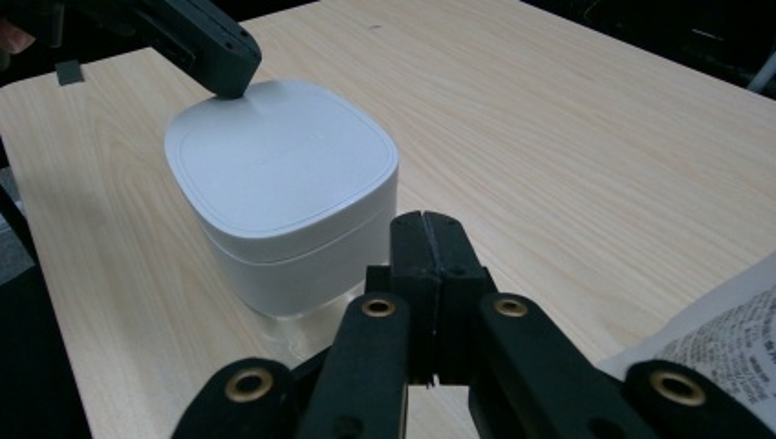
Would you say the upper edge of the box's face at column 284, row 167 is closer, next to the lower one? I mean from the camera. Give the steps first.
Normal (right, down, forward): x=0.02, y=-0.65, z=-0.76
Result: No.
